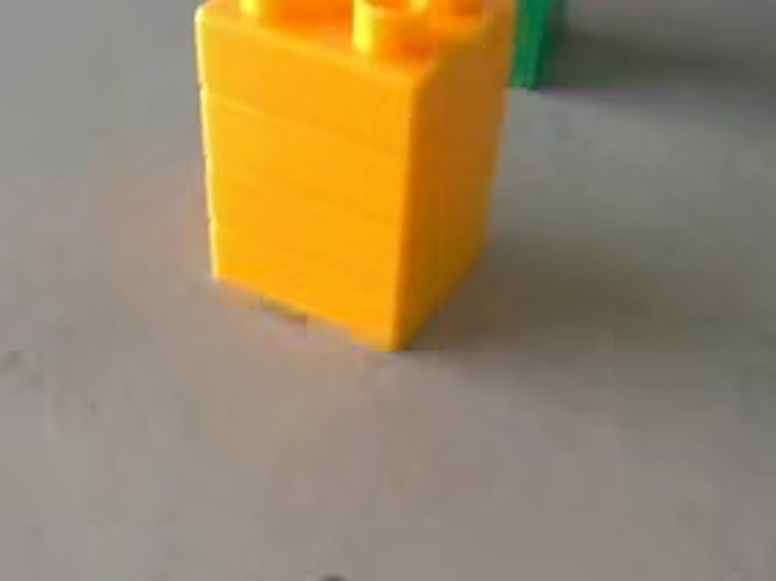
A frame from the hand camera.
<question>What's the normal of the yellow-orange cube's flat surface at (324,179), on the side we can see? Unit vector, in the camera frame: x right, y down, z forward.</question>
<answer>[-0.47, 0.45, -0.76]</answer>
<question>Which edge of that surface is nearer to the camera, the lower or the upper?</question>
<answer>The upper edge</answer>
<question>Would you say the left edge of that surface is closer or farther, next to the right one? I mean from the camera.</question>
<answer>Farther</answer>
